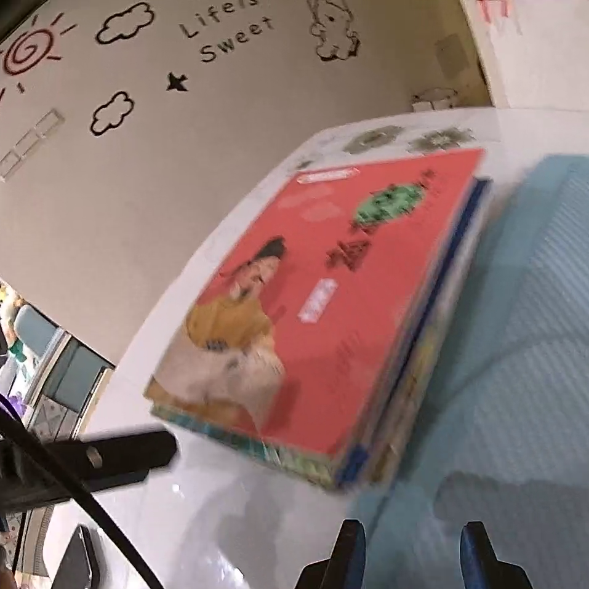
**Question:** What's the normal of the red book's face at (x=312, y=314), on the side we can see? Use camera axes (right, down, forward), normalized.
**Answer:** (-0.52, -0.66, -0.55)

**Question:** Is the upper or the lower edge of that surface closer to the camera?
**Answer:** Lower

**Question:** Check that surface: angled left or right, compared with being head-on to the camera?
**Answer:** Left

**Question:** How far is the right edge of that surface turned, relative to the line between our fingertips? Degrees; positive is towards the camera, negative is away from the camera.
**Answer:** 17

